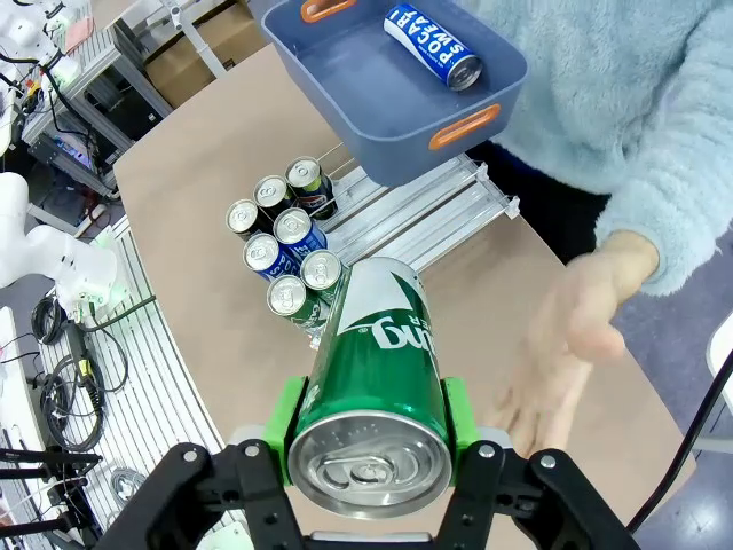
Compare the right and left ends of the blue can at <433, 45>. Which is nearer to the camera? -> right
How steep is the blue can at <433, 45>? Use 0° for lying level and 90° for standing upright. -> 3°
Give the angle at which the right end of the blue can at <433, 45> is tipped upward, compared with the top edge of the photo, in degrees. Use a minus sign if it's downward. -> -39
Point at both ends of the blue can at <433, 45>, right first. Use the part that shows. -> <475, 81> and <389, 11>
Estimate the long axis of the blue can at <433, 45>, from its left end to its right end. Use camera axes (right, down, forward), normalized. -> (0.55, 0.78, -0.30)
